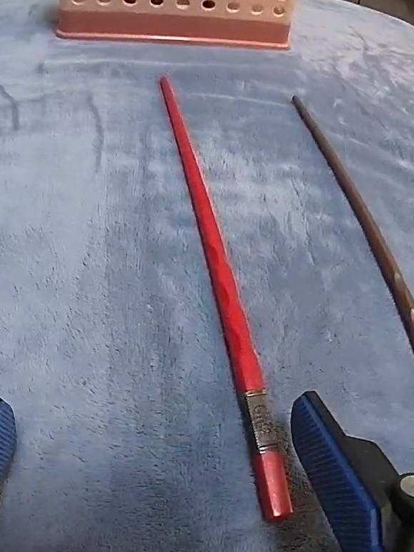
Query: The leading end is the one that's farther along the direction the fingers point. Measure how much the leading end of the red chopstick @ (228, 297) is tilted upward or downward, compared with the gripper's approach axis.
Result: upward by 37 deg
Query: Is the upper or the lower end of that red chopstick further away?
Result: the upper end
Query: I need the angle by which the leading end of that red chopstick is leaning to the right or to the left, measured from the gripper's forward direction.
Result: to the left by 8 deg
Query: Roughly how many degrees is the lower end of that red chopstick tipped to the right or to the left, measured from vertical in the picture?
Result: to the right by 15 deg
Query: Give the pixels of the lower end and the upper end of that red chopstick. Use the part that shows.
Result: (280, 520) and (162, 77)
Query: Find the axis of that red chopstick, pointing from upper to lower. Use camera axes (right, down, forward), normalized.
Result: (0.19, 0.78, -0.59)
